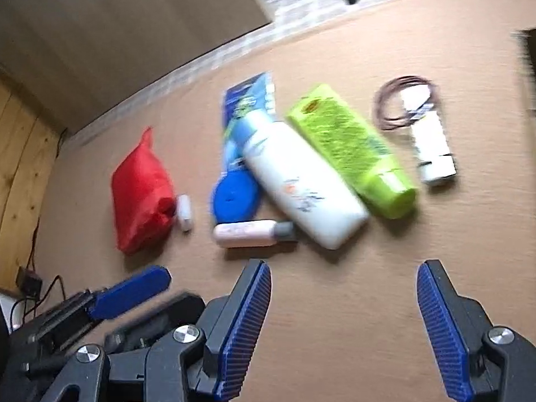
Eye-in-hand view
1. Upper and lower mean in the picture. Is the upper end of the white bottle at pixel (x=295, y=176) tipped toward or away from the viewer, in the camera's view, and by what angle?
36 degrees away from the viewer
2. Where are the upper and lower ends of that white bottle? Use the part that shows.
(x=242, y=114) and (x=349, y=237)
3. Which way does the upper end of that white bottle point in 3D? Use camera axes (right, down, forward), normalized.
(-0.50, -0.66, 0.56)
